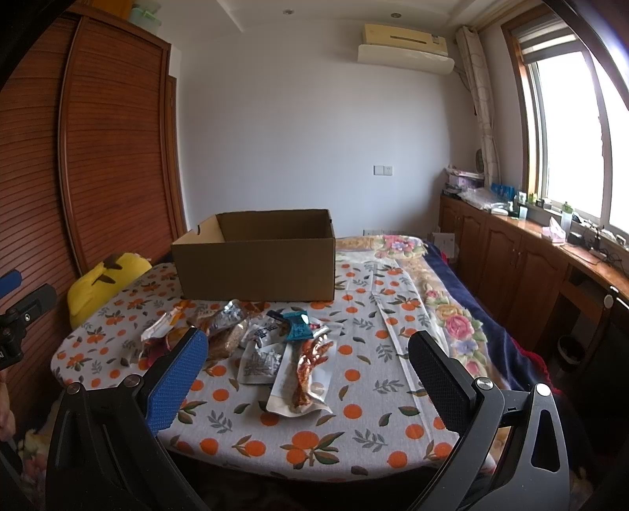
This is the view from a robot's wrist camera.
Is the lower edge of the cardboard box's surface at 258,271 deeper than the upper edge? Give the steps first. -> Normal (right, down, forward): (0.00, 0.43, -0.90)
Result: yes
